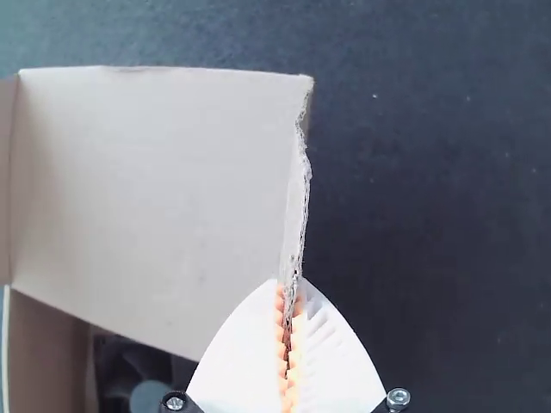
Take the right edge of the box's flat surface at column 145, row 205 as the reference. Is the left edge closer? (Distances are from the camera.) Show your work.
Normal (right, down, forward): x=-0.31, y=0.14, z=-0.94
Result: no
